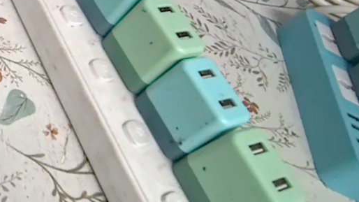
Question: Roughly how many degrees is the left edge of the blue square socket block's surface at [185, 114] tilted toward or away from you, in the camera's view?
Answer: 36° away

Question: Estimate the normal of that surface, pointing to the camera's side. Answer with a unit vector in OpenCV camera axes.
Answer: [-0.59, 0.16, -0.79]

